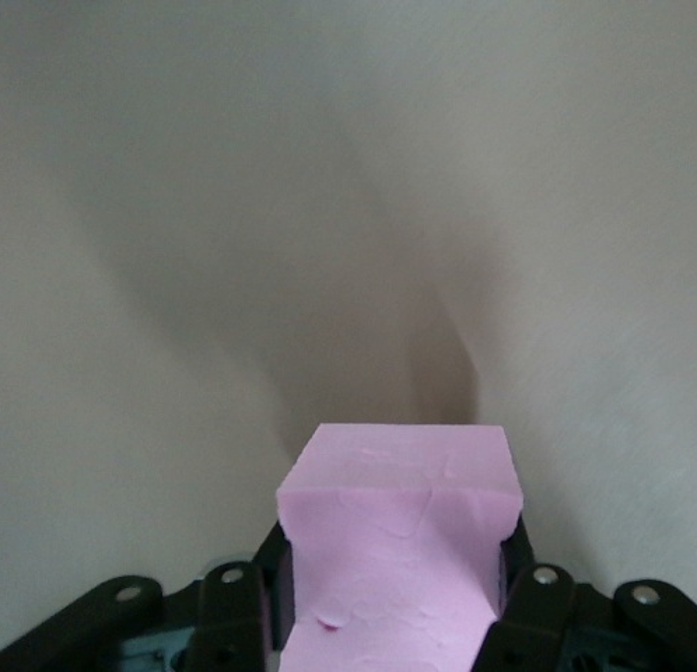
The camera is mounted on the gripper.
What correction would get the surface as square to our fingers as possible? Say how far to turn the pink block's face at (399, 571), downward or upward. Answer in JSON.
{"turn": "up", "degrees": 10}
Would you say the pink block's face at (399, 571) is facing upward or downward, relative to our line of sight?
Down.
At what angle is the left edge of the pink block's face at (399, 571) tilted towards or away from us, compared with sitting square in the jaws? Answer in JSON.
{"direction": "none", "degrees": 0}
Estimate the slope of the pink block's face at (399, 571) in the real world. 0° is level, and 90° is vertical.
3°.
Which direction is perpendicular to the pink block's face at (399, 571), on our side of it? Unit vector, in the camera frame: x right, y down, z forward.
x=-0.16, y=0.26, z=-0.95
